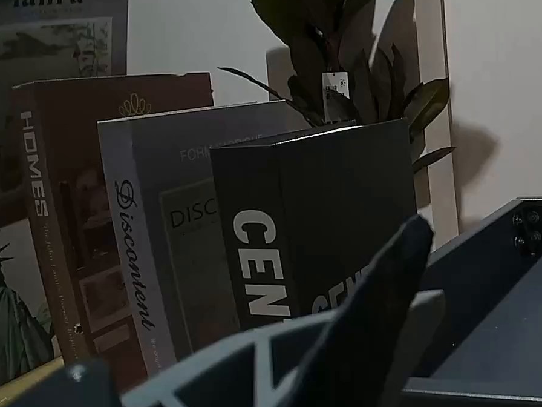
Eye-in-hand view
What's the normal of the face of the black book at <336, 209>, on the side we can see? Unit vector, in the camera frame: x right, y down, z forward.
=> [0.77, 0.00, -0.64]
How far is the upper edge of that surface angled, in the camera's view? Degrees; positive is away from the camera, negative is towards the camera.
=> 0
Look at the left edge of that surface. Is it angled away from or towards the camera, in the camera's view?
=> Towards
